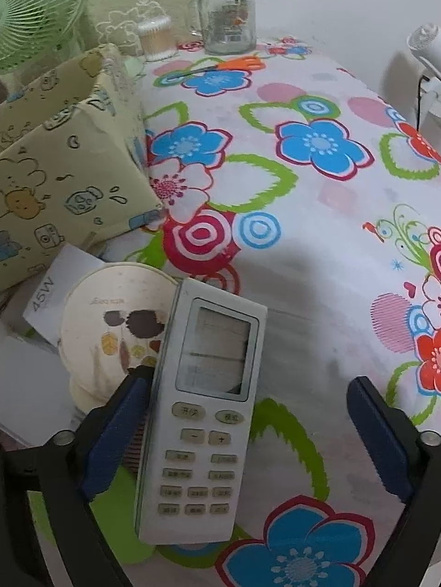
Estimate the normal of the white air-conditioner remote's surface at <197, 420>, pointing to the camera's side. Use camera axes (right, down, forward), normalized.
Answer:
(0.39, -0.27, -0.88)
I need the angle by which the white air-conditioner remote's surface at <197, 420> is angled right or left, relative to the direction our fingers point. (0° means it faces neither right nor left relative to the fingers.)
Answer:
31° right
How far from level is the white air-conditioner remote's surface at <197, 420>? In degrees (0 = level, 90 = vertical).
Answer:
31°
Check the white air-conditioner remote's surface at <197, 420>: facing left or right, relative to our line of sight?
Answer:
right
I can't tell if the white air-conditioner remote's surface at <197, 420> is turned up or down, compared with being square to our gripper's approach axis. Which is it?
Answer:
up
